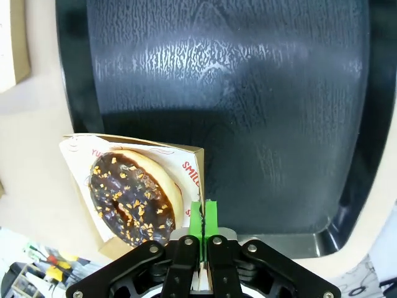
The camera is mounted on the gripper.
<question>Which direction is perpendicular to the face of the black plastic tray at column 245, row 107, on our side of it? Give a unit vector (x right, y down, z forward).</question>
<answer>x=-0.14, y=0.44, z=-0.89</answer>
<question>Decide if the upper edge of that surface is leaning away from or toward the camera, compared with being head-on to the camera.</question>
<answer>Toward</answer>
